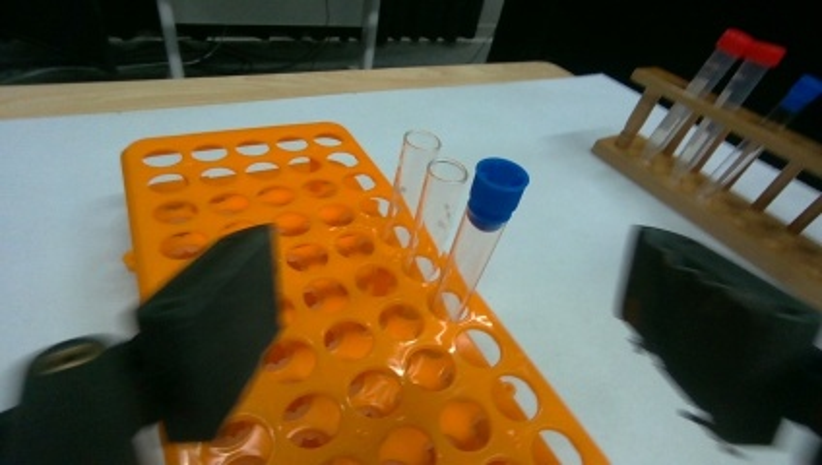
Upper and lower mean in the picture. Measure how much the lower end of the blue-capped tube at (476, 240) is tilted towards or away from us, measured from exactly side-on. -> 47 degrees away
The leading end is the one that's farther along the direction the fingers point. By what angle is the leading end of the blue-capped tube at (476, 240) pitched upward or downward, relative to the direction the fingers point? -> 60 degrees down
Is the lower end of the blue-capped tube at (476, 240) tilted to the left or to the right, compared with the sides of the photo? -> left
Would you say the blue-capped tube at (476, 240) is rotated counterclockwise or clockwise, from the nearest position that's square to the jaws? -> CW
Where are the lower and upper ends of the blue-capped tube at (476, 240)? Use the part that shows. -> (443, 318) and (509, 160)
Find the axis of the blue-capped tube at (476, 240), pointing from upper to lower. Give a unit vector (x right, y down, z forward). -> [-0.16, 0.67, 0.73]
